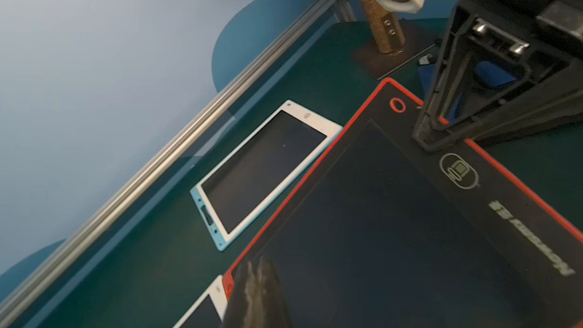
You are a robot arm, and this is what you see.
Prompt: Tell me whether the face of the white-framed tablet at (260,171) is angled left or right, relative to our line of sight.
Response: left

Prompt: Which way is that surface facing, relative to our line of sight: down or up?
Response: up

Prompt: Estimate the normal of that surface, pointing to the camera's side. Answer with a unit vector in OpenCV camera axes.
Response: x=-0.45, y=-0.60, z=-0.66

